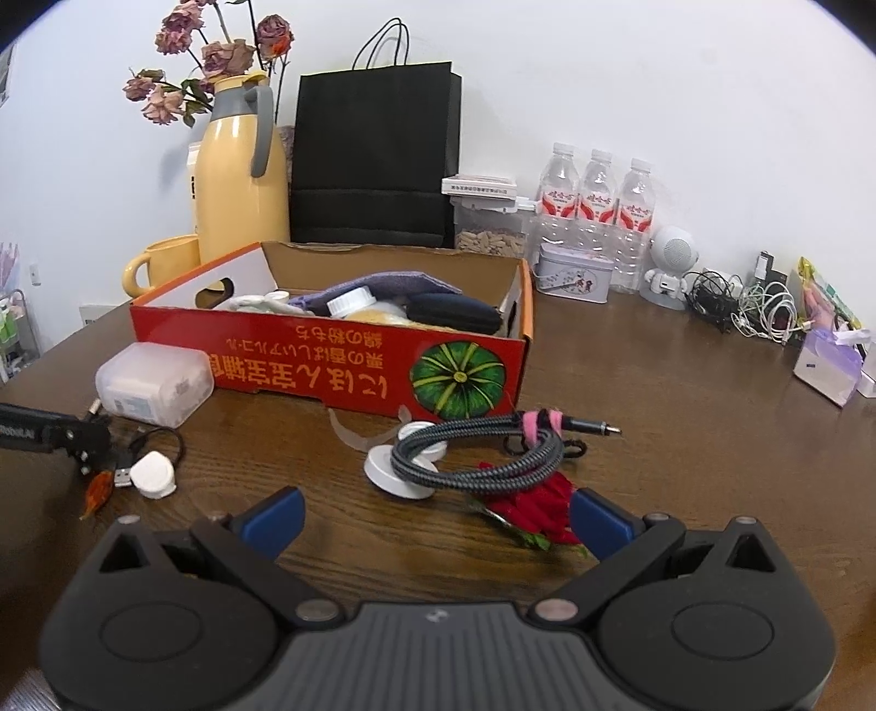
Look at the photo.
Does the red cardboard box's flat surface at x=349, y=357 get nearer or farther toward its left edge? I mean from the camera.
Farther.
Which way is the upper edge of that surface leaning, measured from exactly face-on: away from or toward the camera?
Toward.
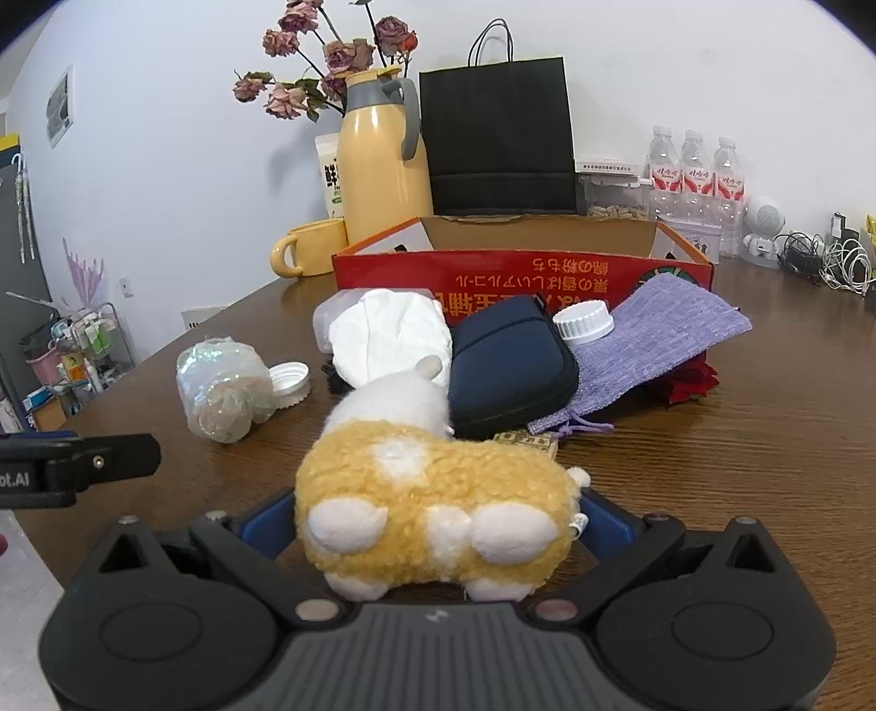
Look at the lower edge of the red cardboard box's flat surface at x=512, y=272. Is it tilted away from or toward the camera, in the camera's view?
Away.
